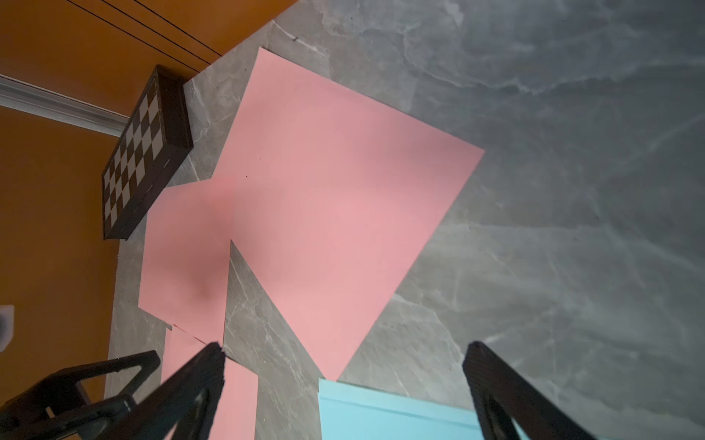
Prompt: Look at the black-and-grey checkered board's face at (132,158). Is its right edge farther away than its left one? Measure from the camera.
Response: No

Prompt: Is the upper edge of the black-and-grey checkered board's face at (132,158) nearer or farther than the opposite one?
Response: Farther

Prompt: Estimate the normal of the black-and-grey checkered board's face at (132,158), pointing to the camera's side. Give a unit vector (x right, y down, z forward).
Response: [-0.54, -0.08, -0.84]

